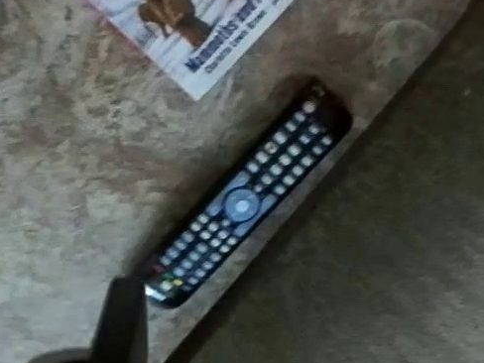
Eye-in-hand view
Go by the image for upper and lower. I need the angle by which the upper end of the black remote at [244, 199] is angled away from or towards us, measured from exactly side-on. Towards by 13°.
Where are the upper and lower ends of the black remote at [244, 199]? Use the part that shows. [337, 97] and [151, 300]
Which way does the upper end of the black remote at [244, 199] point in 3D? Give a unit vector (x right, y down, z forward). [0.66, -0.73, -0.21]
